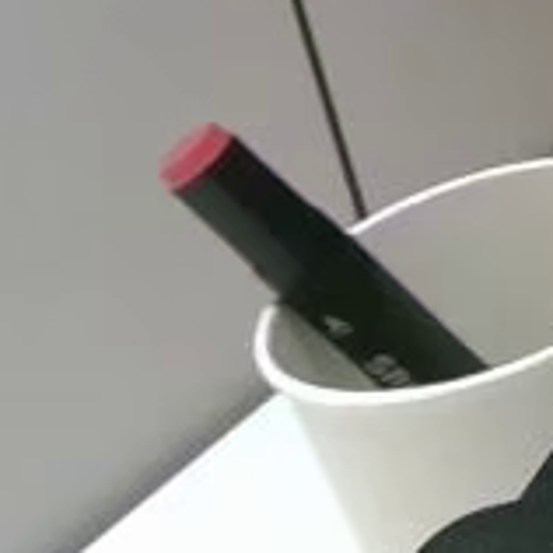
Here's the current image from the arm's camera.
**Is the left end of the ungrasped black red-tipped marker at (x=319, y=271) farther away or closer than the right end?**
closer

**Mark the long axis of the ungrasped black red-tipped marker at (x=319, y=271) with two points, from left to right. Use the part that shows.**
(x=179, y=142) and (x=458, y=396)

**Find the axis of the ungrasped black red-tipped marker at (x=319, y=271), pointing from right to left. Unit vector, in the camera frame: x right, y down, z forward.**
(-0.71, -0.66, -0.25)

